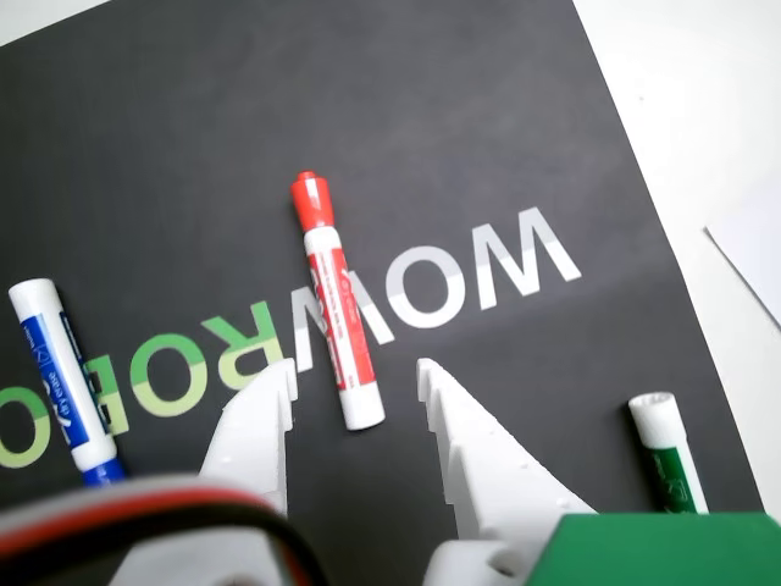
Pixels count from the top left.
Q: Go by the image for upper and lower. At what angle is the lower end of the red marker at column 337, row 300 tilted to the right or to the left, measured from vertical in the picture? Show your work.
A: Ends: lower column 368, row 428; upper column 305, row 171
Result: 14° right
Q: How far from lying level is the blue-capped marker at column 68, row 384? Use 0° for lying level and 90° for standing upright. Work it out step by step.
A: Ends: lower column 107, row 487; upper column 31, row 279
Axis, upper to lower (right, down, forward): (0.41, 0.91, -0.04)
Up: (-0.01, -0.10, -0.99)
Result: 3°
